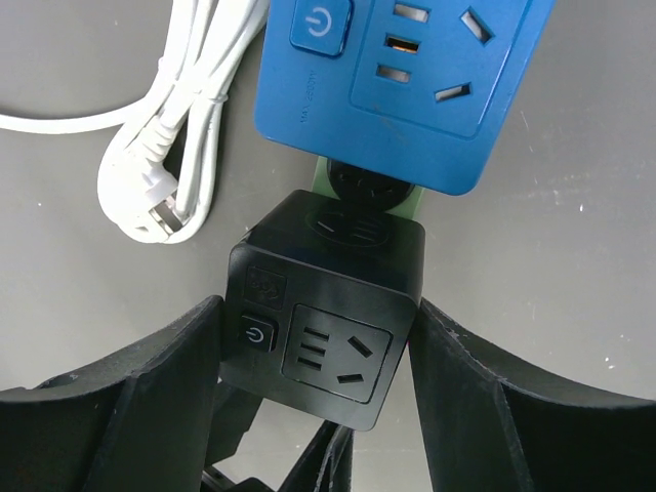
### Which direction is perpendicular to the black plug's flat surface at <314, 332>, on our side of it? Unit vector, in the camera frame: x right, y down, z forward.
x=-0.21, y=0.39, z=-0.90

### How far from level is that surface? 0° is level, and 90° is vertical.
1 degree

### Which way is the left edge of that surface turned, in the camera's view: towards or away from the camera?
away

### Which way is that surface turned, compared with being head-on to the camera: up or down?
down

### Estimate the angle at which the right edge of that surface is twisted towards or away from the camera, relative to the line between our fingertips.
towards by 13 degrees

